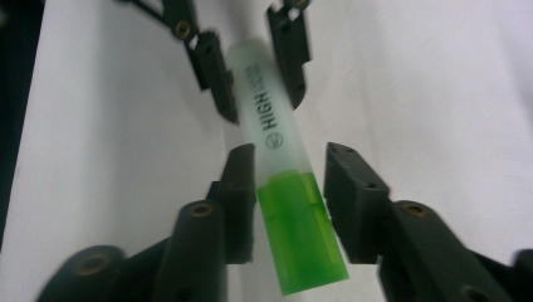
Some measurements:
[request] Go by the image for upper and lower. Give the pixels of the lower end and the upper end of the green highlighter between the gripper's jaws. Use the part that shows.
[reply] <316, 286> and <246, 42>
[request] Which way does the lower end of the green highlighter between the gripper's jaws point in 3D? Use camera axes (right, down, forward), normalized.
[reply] (0.22, 0.84, -0.49)
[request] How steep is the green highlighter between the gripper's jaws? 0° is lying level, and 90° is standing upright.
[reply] 16 deg
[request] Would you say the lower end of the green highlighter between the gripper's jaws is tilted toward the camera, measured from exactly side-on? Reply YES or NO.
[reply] YES
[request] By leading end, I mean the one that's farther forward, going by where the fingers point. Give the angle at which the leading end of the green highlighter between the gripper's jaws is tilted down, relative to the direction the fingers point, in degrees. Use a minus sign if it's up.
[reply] -42
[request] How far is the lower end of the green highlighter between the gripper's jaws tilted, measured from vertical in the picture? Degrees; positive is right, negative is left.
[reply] 16
